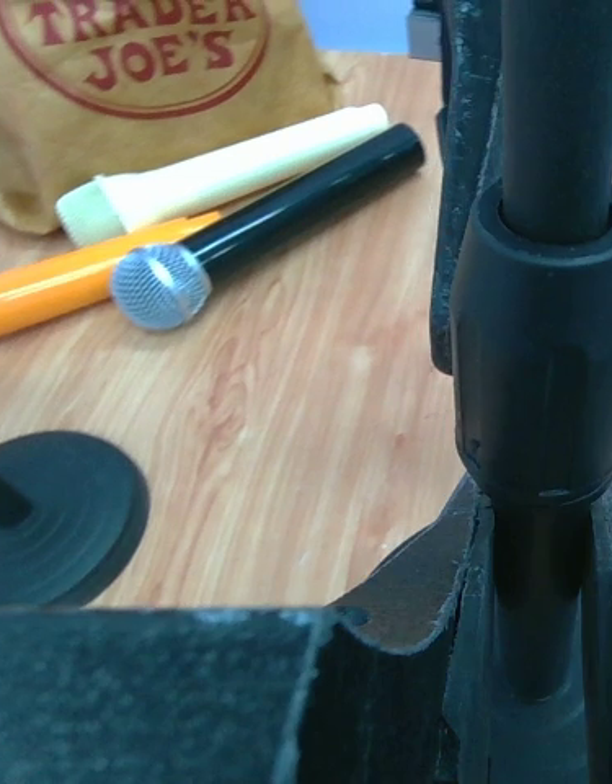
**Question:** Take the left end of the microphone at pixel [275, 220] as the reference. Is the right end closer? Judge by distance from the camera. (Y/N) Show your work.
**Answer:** Ends: right [418, 138]; left [121, 310]
Axis, left to right (right, down, forward): (0.74, -0.59, 0.31)
Result: N

